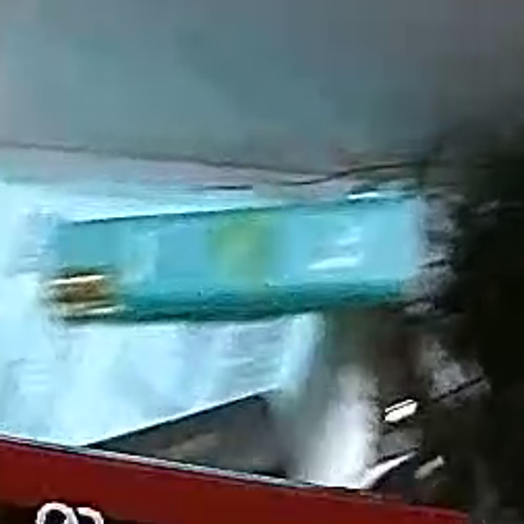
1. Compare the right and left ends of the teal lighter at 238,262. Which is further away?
left
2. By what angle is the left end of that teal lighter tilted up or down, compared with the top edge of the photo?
down by 5 degrees
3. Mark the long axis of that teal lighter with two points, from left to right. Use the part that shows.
43,277 and 433,246
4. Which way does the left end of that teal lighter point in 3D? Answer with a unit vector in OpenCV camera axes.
(-0.96, 0.07, 0.26)
